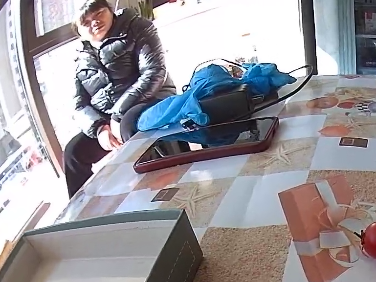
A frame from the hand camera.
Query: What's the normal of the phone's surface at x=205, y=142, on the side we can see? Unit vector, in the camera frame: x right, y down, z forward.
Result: (-0.32, -0.88, -0.34)
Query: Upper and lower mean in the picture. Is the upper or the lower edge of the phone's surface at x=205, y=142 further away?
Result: Upper
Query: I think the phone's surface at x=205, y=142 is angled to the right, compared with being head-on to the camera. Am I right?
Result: No
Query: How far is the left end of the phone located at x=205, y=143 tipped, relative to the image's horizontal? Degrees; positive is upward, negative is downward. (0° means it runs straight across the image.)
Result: -12
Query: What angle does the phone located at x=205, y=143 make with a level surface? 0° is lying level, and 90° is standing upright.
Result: 0 deg
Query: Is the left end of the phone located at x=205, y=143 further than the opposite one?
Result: Yes
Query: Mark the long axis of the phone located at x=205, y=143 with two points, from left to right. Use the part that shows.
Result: x=133, y=162 and x=279, y=130
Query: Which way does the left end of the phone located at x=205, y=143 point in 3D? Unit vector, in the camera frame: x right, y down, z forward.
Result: (-0.89, 0.17, 0.42)
